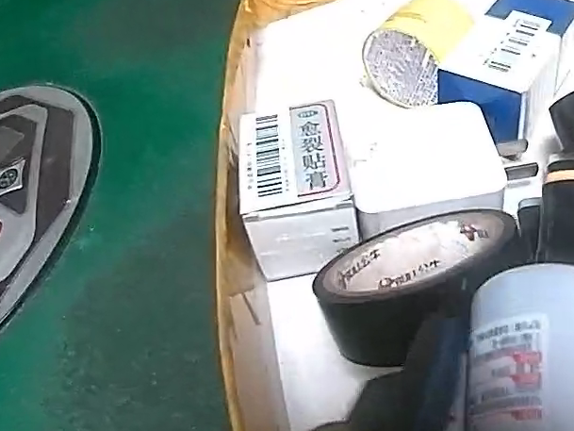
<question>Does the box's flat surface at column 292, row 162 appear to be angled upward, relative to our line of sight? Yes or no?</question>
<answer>Yes.</answer>
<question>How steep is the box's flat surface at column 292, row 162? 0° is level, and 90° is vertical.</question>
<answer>4 degrees.</answer>
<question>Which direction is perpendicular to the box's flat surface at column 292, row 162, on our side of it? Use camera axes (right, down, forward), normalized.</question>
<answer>[-0.16, -0.65, -0.74]</answer>
